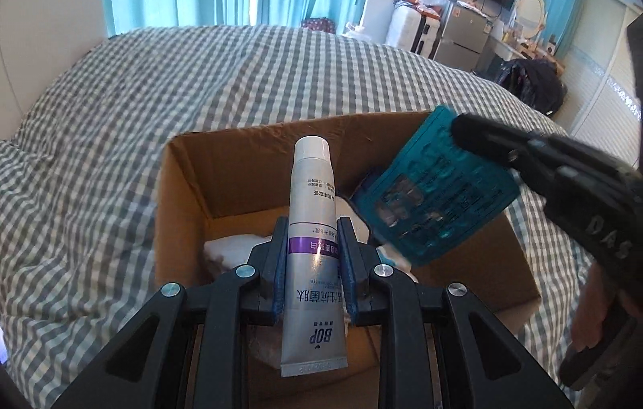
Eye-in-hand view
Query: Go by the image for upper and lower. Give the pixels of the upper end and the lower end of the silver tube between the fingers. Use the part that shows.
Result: (x=311, y=135) and (x=316, y=377)
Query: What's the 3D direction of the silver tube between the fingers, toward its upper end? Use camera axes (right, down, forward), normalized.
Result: [-0.04, -0.89, 0.45]
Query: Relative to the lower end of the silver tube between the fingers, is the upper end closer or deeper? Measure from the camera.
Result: Deeper.
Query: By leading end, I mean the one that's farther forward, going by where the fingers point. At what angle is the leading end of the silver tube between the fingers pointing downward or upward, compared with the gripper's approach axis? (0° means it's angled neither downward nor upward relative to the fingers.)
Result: Upward by 38°.
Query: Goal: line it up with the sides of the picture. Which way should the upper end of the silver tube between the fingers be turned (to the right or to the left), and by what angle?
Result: Turn it to the right by 1°.
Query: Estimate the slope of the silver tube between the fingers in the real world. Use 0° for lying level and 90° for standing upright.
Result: 1°.
